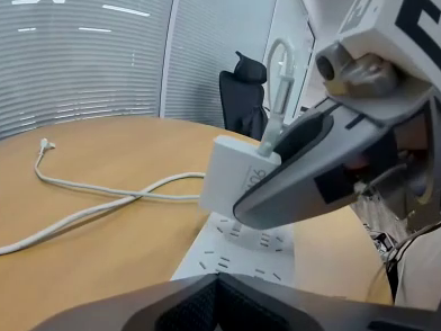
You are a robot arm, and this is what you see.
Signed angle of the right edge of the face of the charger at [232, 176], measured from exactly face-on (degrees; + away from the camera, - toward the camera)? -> -13
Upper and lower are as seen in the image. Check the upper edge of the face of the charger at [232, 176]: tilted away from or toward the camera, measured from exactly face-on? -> toward
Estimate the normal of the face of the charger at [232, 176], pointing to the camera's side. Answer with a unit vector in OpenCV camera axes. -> x=-0.28, y=0.24, z=-0.93
